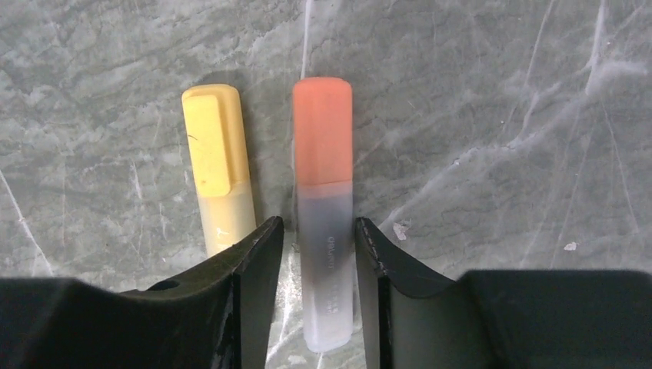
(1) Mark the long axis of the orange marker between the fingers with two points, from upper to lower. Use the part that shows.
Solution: (321, 77) and (328, 351)
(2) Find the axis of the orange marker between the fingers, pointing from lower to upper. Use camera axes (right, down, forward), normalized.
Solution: (-0.02, -0.97, -0.23)
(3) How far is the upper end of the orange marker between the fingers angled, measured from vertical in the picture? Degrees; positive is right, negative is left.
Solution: -1
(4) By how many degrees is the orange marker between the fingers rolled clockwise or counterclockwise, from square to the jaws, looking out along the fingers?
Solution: Counterclockwise by 1°
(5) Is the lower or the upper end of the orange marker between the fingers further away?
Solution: The lower end
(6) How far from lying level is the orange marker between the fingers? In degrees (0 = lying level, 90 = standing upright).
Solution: 2°
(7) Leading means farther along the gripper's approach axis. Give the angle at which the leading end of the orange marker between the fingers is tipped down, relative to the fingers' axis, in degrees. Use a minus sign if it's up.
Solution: -54
